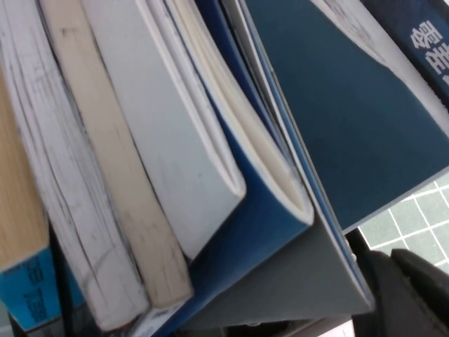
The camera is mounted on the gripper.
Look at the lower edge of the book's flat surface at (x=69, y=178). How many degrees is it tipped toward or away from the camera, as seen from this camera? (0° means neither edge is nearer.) 28° toward the camera
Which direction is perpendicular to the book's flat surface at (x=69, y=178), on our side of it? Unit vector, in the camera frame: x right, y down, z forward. [0.32, -0.48, -0.81]
